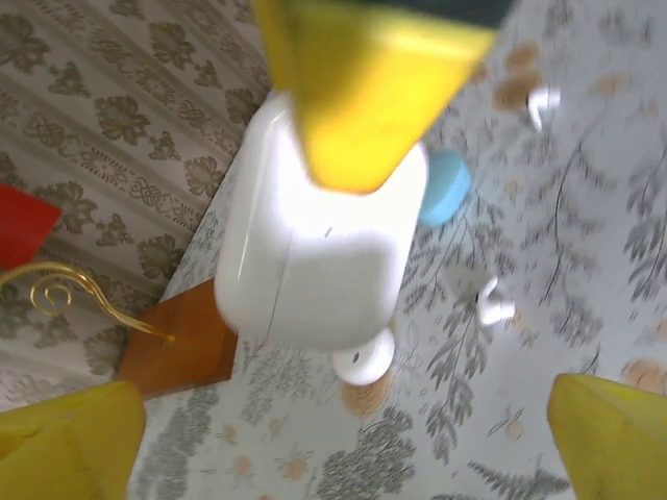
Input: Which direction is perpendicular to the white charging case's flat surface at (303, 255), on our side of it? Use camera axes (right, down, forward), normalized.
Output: x=0.16, y=0.14, z=-0.98
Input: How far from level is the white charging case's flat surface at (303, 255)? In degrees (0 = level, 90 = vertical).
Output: 64 degrees
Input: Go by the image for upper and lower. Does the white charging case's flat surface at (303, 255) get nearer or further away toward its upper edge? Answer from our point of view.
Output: Nearer
